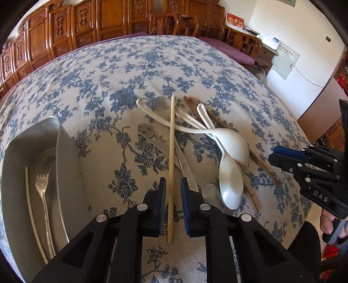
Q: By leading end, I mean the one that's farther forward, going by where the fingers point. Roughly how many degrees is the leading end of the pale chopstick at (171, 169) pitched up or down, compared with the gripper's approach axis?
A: Up by 48°
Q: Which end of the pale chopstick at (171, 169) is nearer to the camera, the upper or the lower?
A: The lower end
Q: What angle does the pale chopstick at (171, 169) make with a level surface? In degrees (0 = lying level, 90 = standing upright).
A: 4°
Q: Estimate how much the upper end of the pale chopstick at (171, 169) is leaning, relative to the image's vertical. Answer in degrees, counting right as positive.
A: 1
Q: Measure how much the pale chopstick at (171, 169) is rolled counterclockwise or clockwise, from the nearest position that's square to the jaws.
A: Clockwise by 1°
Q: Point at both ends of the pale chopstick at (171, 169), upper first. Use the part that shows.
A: (173, 95) and (169, 243)
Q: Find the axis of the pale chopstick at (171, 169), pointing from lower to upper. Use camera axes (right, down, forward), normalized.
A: x=0.01, y=-0.87, z=0.49
